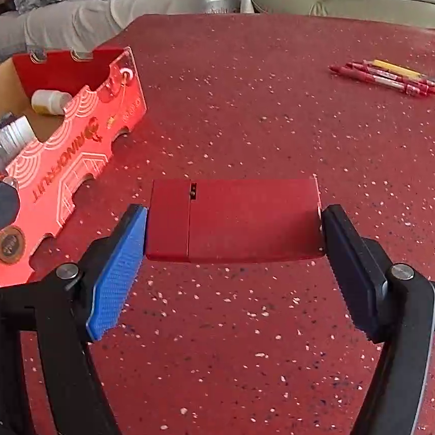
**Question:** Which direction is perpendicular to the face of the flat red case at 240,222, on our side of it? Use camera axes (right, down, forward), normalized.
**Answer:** (-0.01, -0.36, -0.93)

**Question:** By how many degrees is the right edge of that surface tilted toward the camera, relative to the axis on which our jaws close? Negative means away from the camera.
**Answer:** -2

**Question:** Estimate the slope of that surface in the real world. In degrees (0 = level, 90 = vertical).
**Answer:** 16°

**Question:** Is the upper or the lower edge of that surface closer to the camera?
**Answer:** Lower

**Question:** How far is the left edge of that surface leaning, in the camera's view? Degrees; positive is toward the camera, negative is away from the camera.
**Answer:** 4

